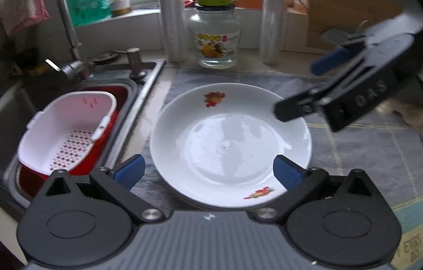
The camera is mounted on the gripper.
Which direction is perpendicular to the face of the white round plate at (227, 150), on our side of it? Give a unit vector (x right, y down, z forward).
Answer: x=-0.02, y=-0.67, z=-0.74
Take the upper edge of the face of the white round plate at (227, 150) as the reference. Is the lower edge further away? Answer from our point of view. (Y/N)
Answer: N
